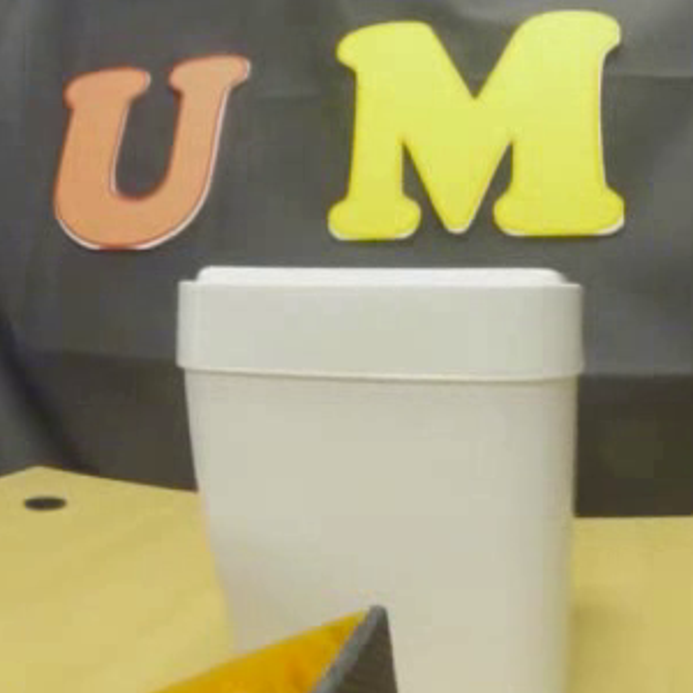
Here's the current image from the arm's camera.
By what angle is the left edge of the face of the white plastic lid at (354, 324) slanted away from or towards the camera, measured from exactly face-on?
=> 17 degrees away from the camera.
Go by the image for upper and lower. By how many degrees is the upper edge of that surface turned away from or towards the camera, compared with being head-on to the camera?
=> 4 degrees towards the camera.
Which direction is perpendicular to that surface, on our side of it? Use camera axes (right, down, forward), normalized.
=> [-0.30, 0.10, -0.95]
